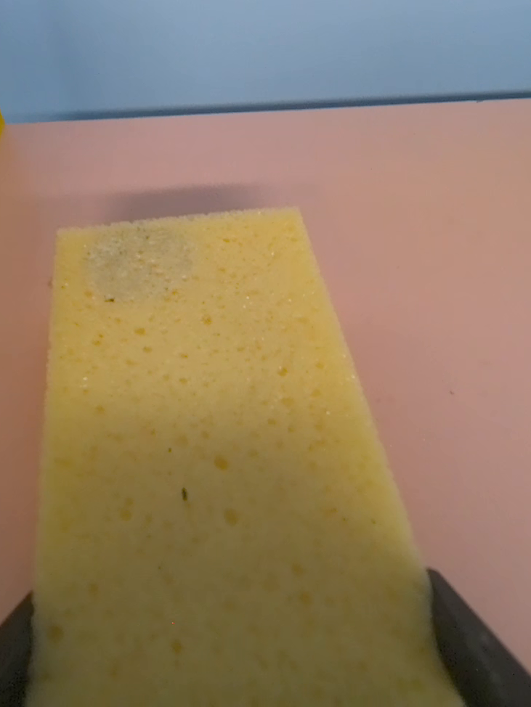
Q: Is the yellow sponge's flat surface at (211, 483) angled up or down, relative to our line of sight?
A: up
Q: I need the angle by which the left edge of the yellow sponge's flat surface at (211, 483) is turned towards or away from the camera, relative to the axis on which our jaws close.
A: 0°
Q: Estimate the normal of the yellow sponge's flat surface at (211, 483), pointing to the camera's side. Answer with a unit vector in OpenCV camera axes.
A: [0.06, -0.57, -0.82]
